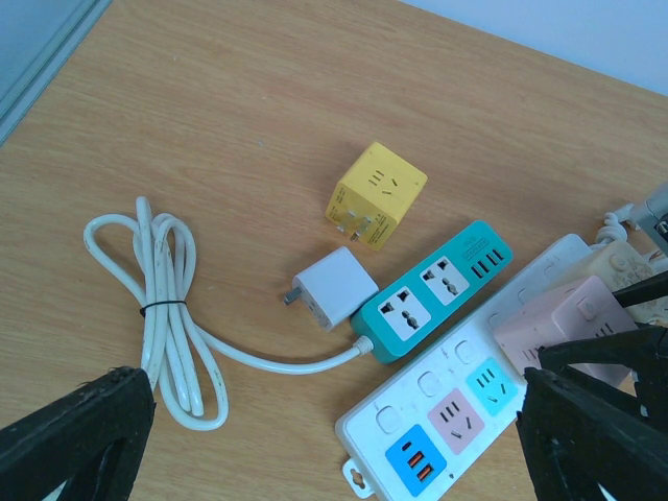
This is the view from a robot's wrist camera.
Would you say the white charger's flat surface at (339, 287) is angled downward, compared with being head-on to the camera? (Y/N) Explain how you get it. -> Normal (right, down, forward): (0.21, -0.42, -0.88)
Result: N
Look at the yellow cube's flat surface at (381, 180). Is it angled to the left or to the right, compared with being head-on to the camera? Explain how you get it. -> Normal (right, down, forward): (0.22, -0.43, -0.88)
Result: to the right
